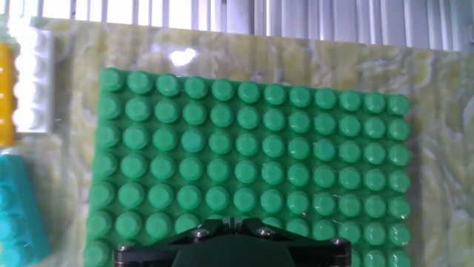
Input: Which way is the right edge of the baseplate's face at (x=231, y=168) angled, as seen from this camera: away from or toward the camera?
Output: away
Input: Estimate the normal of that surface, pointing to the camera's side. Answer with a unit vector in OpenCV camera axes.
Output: [0.16, -0.10, -0.98]
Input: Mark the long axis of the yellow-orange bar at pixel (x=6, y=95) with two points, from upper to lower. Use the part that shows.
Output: (x=6, y=43) and (x=6, y=145)
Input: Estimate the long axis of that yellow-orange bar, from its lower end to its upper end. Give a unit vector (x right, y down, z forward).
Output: [-0.10, -0.99, 0.12]
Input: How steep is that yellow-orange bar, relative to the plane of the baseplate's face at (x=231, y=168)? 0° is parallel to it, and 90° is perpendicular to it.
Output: 2°
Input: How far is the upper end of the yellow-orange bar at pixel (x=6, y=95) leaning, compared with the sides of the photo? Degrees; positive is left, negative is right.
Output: 1
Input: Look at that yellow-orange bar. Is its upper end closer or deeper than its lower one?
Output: deeper
